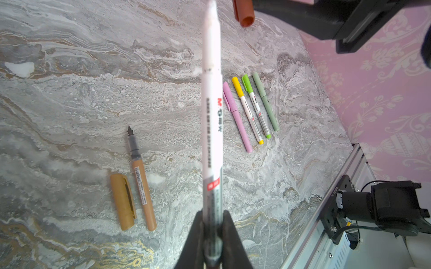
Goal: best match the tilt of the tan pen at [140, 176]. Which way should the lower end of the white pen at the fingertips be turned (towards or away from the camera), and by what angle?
Turn it 14 degrees towards the camera

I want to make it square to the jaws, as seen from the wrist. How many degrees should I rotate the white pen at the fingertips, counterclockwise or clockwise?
0 degrees

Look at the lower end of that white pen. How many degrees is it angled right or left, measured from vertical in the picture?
0 degrees

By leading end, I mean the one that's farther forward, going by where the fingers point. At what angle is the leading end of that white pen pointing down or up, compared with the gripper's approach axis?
70 degrees up

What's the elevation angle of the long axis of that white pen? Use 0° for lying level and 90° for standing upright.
21 degrees

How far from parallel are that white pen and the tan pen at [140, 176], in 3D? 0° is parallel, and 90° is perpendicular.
22 degrees

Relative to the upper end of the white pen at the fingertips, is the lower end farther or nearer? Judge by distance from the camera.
Farther

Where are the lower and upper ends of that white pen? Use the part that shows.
[213, 267] and [211, 0]

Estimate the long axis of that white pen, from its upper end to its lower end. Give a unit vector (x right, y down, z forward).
(0.00, 0.99, 0.12)

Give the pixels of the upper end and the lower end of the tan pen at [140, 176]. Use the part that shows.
[129, 126] and [153, 230]

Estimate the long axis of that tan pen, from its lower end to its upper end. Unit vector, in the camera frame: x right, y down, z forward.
(-0.30, -0.95, 0.11)

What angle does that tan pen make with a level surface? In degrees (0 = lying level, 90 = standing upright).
0 degrees

